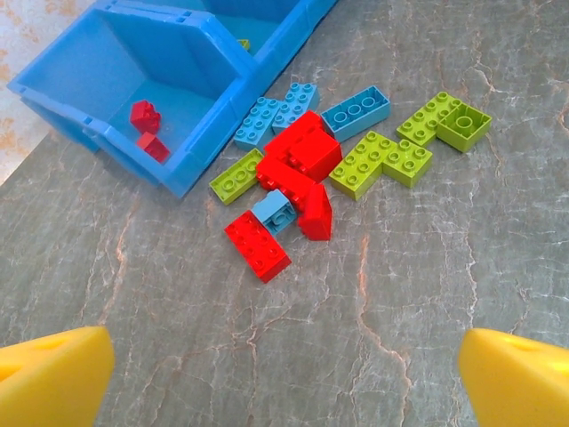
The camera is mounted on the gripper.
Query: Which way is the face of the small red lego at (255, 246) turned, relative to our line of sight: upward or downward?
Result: up
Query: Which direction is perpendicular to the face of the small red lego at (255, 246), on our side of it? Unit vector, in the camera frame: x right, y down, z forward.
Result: (-0.28, -0.43, -0.86)
